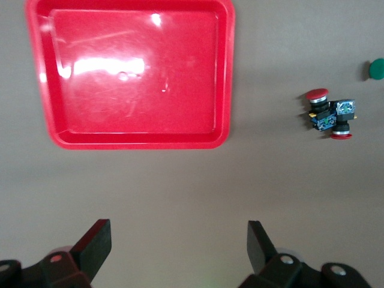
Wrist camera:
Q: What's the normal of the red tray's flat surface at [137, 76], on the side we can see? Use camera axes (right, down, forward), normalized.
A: [0.04, 0.29, -0.96]
